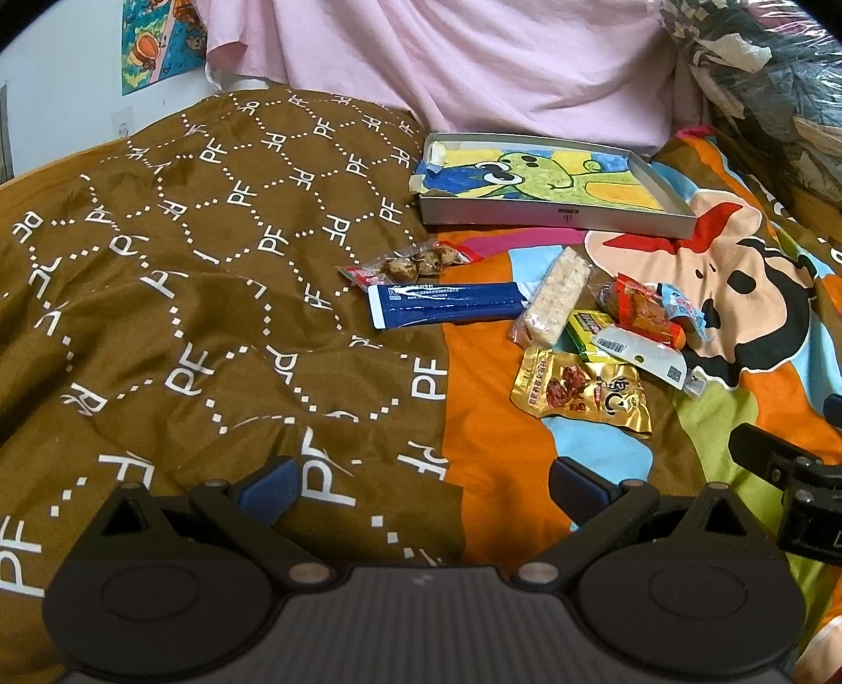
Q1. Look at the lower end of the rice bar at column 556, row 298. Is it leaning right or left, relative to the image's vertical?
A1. Left.

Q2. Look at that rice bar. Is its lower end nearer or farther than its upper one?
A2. Nearer.

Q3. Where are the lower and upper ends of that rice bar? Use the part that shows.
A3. column 532, row 343 and column 579, row 252

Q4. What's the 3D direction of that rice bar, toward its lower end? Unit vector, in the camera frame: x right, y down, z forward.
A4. [-0.53, 0.64, -0.56]

